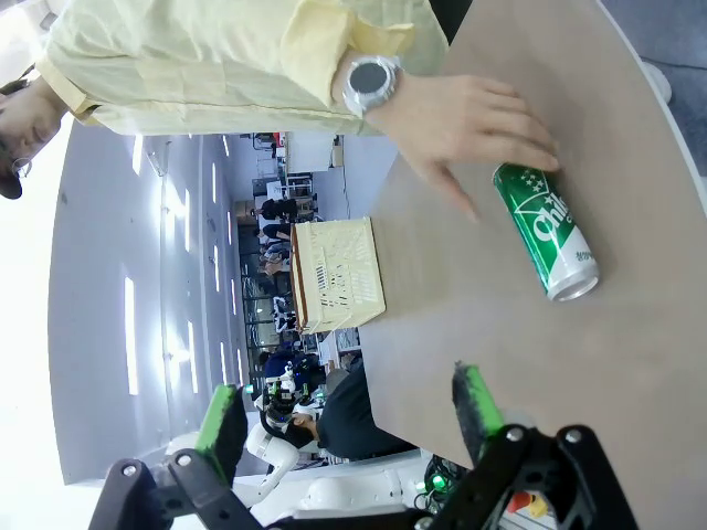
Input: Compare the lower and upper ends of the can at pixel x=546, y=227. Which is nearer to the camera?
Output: the lower end
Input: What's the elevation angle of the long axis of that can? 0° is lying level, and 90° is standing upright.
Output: 2 degrees
